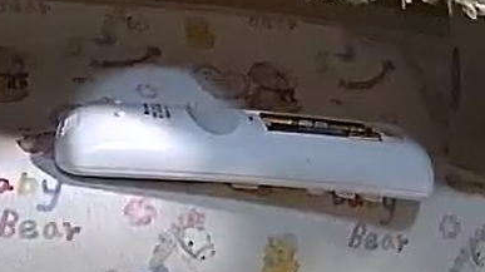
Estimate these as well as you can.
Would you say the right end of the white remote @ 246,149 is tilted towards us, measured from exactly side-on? no
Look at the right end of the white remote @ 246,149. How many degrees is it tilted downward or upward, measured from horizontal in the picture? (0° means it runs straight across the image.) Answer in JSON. {"direction": "down", "degrees": 6}
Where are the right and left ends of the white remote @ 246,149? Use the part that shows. 435,173 and 54,134
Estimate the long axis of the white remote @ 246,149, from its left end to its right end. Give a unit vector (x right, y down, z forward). (0.98, 0.07, 0.20)
